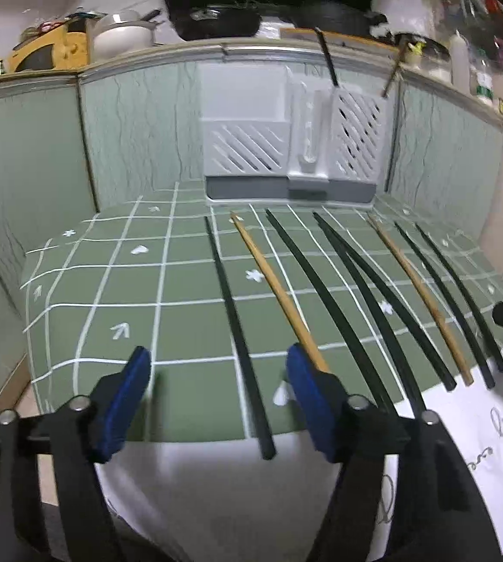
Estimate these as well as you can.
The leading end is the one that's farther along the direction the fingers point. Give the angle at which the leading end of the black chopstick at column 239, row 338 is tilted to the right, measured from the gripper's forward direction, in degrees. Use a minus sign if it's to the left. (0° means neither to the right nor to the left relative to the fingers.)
-9

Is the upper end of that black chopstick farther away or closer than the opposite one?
farther away

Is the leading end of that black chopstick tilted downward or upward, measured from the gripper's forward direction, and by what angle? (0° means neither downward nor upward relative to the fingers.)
upward by 24 deg

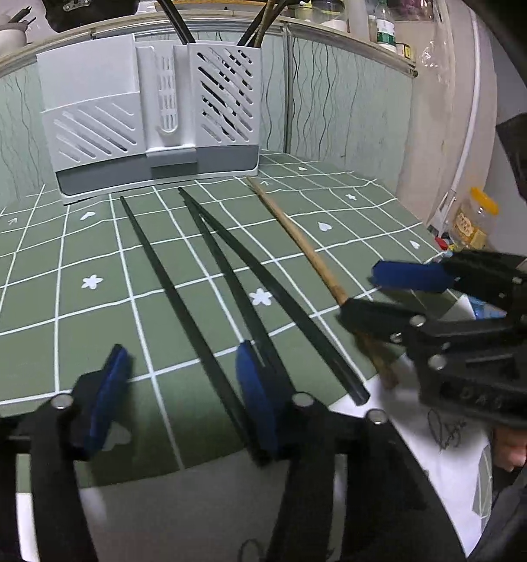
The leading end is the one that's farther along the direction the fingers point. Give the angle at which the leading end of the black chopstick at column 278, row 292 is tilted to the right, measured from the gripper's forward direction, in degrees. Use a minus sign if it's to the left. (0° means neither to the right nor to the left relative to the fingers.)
-24

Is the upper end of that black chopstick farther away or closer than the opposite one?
farther away

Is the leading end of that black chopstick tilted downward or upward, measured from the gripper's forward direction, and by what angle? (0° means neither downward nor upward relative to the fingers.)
upward by 27 deg

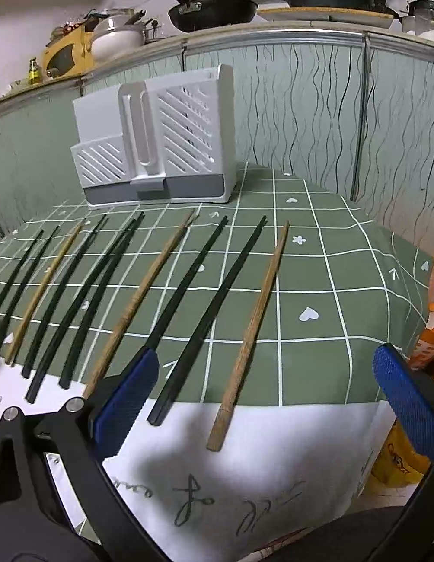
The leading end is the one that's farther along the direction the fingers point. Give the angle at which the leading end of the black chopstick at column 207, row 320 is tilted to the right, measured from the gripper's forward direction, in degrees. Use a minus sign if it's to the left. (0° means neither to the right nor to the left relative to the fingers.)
19

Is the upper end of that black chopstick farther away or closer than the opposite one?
farther away

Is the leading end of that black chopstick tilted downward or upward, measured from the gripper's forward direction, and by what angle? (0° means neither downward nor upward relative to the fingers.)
upward by 28 deg

